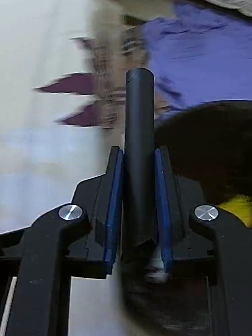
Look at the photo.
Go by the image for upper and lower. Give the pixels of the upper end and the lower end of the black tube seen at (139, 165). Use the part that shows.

(139, 68) and (140, 262)

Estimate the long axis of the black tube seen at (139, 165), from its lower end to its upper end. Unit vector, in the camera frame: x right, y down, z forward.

[0.02, -0.91, 0.42]

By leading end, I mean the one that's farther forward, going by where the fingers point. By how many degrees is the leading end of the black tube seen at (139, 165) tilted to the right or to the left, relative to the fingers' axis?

0 degrees

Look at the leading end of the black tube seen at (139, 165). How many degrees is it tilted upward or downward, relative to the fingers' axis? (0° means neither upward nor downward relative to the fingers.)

34 degrees upward

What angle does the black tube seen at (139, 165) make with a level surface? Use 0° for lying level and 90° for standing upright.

7 degrees

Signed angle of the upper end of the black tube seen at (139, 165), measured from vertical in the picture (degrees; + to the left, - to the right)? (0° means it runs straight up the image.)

0

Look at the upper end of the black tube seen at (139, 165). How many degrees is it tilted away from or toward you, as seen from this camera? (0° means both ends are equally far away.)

29 degrees away from me

